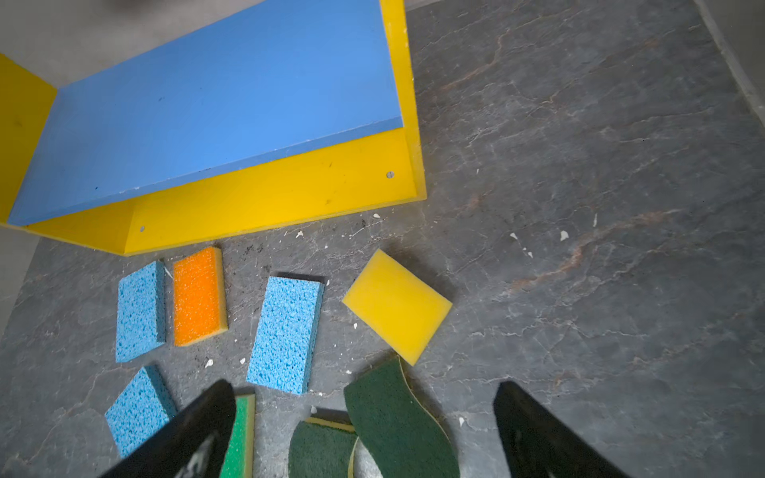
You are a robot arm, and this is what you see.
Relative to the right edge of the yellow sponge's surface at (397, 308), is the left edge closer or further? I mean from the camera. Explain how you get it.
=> Normal (right, down, forward): x=-0.21, y=-0.30, z=-0.93
Result: further
